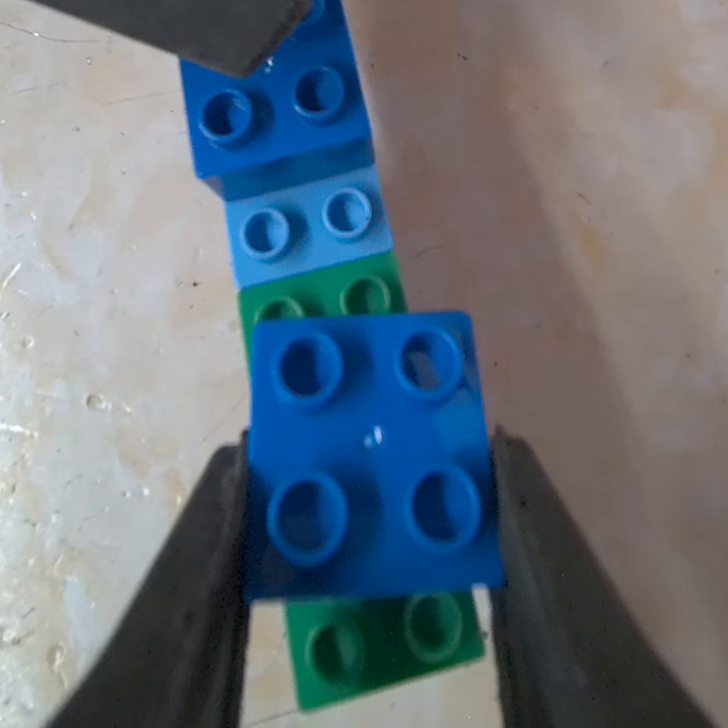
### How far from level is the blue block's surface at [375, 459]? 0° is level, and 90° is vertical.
7°

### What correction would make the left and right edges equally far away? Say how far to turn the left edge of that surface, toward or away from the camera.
turn it 3° away from the camera

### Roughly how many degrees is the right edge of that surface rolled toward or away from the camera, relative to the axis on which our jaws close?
2° away

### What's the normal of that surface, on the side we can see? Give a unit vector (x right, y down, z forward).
[0.03, -0.15, -0.99]

